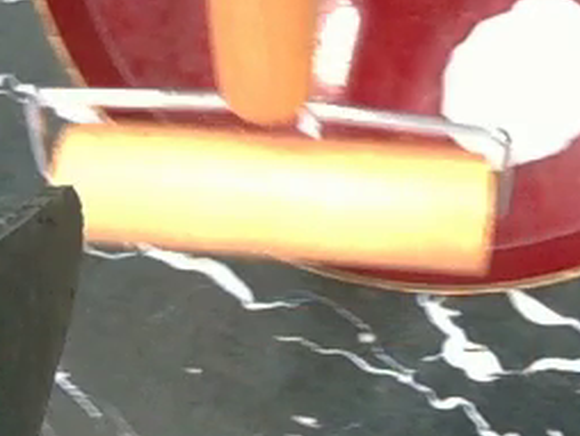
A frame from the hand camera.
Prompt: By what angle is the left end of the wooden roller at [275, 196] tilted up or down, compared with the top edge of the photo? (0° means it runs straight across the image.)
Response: Up by 5°

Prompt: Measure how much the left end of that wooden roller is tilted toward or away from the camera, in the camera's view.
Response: Away from the camera by 8°

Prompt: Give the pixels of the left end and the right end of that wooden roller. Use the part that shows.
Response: [48, 175] and [493, 216]

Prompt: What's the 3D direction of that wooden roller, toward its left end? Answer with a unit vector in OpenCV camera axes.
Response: (-0.99, -0.10, 0.11)

